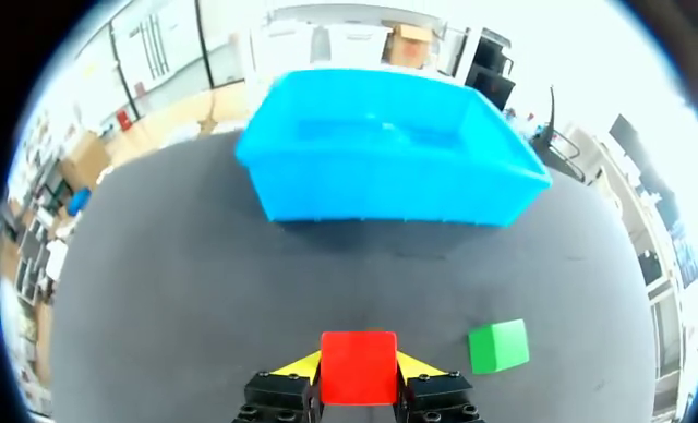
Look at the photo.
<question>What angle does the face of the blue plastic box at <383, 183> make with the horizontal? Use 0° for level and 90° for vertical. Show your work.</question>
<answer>Normal (right, down, forward): x=0.03, y=0.80, z=-0.59
Up: x=0.05, y=-0.63, z=-0.78
Result: 87°.</answer>
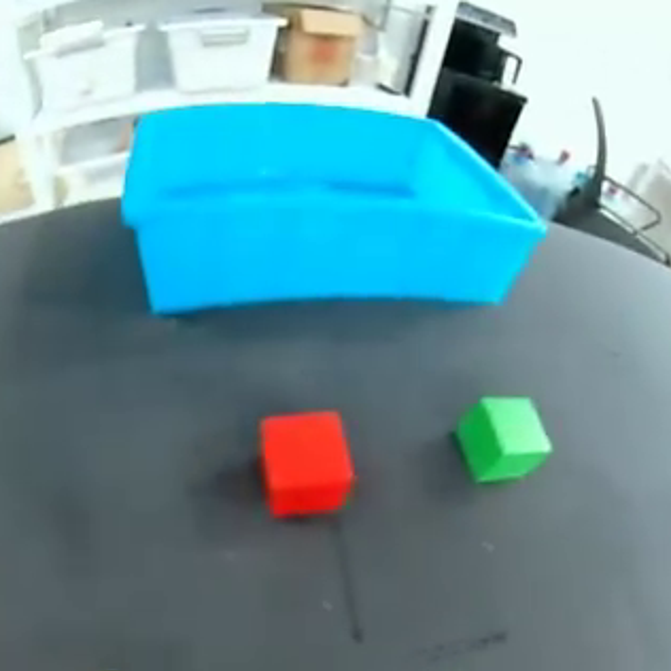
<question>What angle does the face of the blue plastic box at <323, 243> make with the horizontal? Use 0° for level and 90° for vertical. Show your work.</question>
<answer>Normal (right, down, forward): x=0.22, y=0.76, z=-0.61
Up: x=0.18, y=-0.69, z=-0.70
Result: 87°.</answer>
